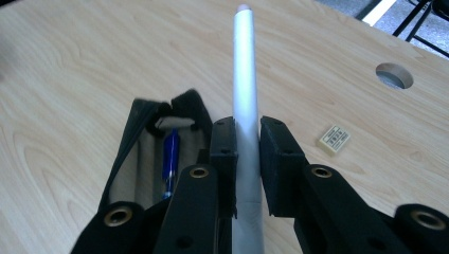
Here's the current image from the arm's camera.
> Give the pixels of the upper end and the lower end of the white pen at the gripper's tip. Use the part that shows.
x=243, y=4 and x=252, y=253
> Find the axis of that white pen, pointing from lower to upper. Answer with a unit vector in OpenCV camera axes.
(0.00, -0.93, 0.36)
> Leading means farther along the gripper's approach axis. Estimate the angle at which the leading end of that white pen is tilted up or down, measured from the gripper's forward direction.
Up by 51 deg.
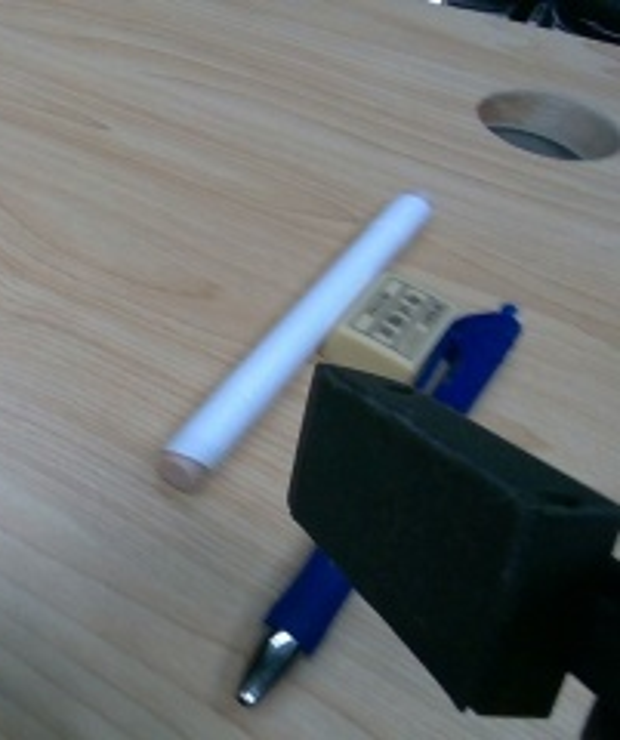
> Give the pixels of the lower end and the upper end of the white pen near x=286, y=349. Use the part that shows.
x=170, y=482 and x=420, y=195
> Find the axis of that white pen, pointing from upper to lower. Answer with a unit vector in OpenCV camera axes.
(-0.42, 0.57, -0.71)
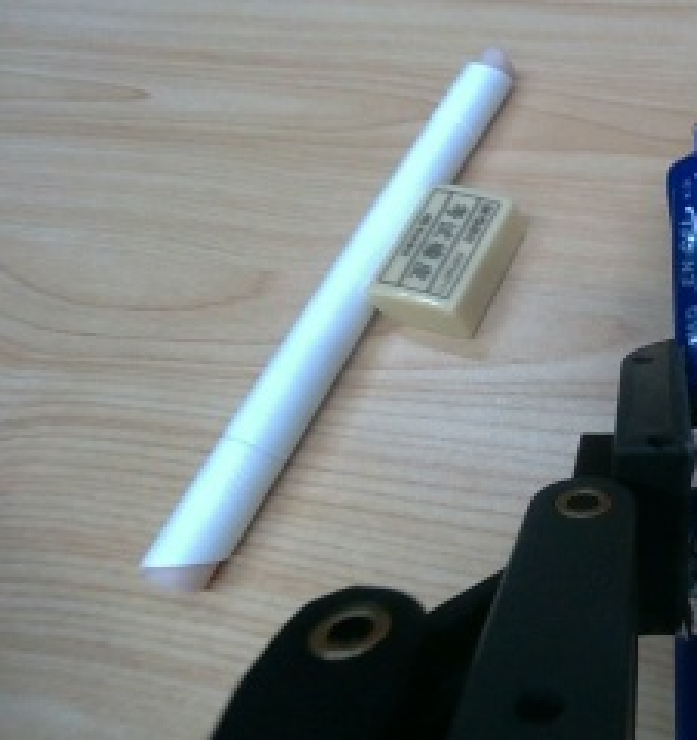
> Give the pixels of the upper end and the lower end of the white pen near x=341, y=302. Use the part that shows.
x=497, y=50 and x=166, y=586
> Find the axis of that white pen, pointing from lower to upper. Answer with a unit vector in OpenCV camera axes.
(0.45, -0.85, 0.25)
